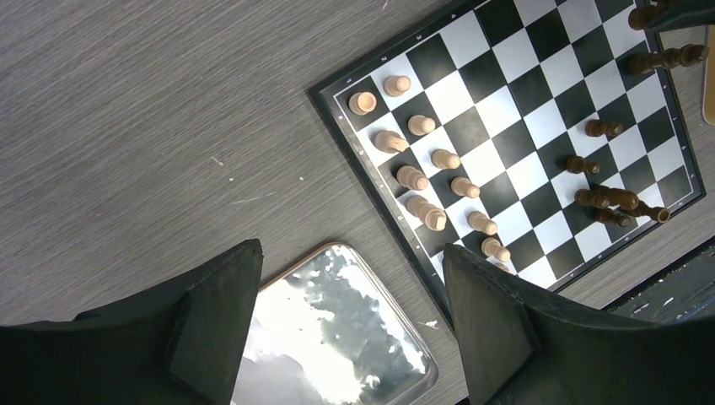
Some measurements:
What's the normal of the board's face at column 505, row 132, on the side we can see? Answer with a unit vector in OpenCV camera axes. x=0.17, y=0.22, z=-0.96
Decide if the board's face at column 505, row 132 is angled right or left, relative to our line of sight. right
